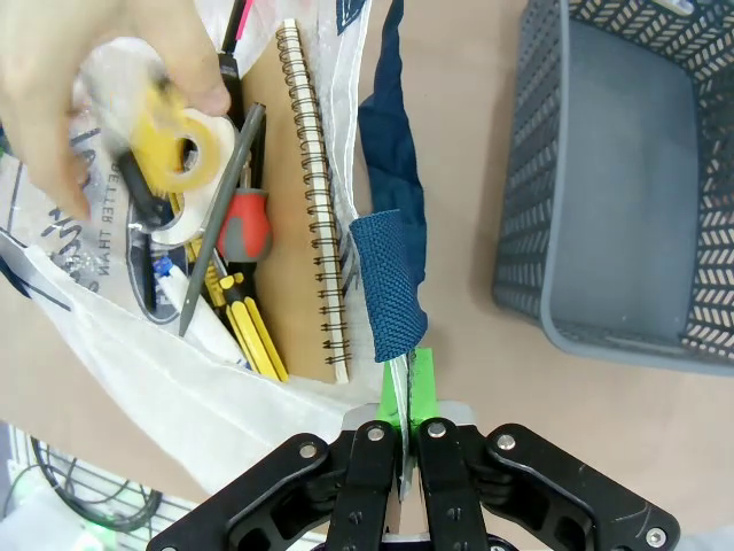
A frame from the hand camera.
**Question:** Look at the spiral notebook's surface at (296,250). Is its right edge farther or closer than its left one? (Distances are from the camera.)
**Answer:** closer

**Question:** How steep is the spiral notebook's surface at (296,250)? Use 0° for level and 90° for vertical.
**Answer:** 45 degrees

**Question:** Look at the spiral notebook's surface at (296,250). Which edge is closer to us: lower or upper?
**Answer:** upper

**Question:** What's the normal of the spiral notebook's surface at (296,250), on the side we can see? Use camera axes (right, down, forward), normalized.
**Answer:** (-0.71, 0.14, -0.69)

